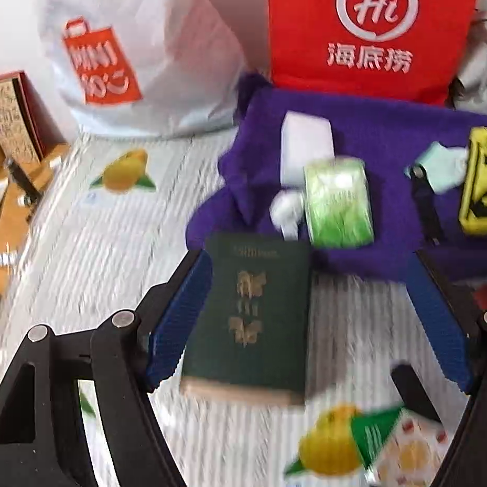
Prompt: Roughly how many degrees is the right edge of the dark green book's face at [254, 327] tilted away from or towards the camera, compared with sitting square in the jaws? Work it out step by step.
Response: Normal (right, down, forward): (-0.11, -0.45, -0.88)
Line between the fingertips: (0.98, 0.03, -0.18)
Result: away by 2 degrees

